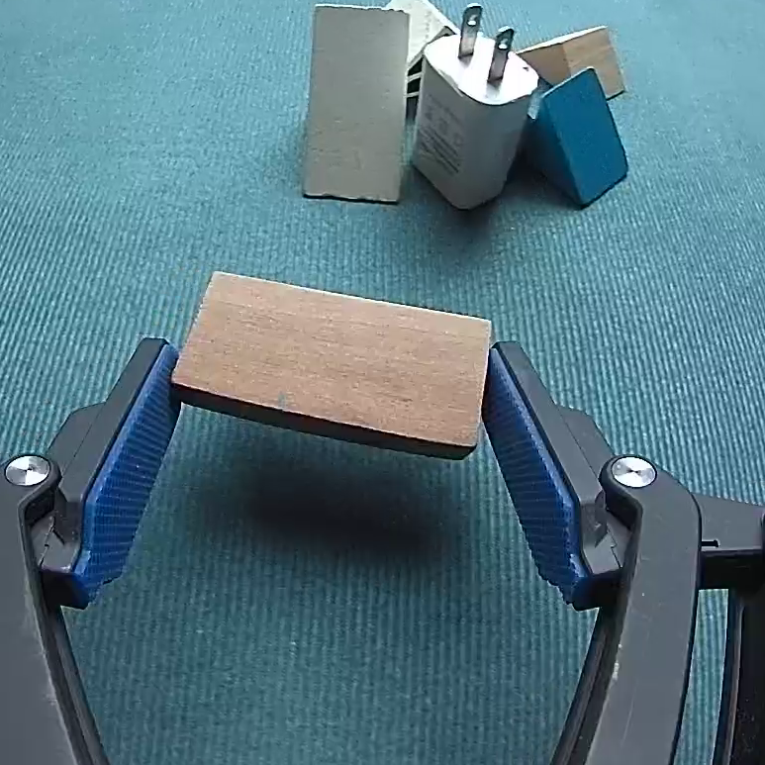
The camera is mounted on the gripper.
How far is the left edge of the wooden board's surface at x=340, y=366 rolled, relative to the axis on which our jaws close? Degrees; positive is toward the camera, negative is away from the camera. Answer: -1
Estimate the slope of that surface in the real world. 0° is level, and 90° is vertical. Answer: 1 degree
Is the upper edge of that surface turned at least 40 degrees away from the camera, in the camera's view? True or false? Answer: false
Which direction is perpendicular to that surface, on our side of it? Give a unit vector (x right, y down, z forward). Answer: [0.07, -0.38, -0.92]
